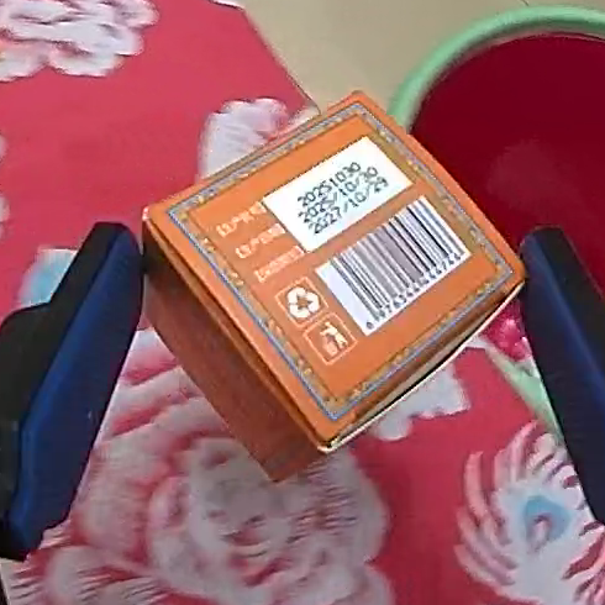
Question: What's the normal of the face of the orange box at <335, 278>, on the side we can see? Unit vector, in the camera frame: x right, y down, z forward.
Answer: (0.14, -0.32, -0.94)

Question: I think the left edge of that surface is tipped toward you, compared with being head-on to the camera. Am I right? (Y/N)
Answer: Y

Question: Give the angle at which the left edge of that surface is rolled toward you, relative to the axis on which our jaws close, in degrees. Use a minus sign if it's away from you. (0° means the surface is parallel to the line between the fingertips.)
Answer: 10

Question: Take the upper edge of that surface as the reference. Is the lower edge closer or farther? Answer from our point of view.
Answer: Closer.

